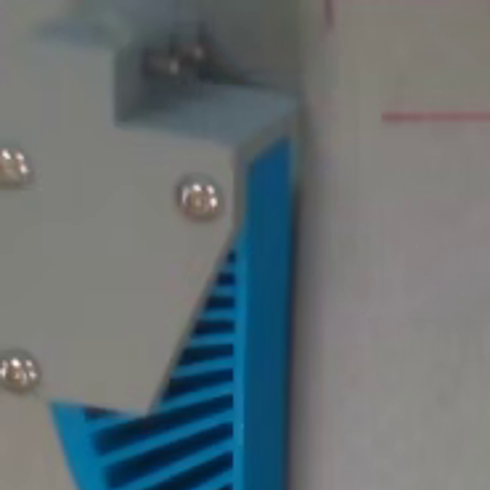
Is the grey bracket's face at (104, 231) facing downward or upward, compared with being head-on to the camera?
Down.
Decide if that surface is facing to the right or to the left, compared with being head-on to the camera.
Left.
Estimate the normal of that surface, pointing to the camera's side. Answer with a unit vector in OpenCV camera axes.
[-0.23, 0.30, -0.93]
